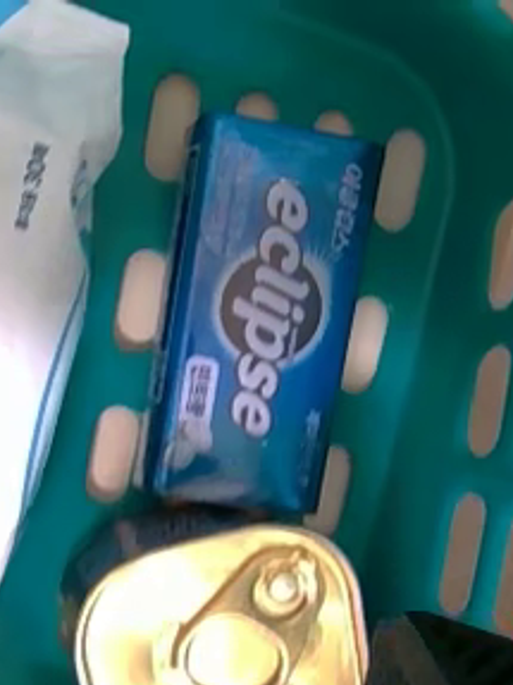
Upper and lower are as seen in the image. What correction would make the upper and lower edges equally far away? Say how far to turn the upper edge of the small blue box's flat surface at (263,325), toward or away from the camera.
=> Turn it toward the camera by 4°.
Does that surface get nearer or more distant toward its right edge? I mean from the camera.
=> More distant.
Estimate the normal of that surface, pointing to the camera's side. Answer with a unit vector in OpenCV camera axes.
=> (0.28, -0.05, -0.96)
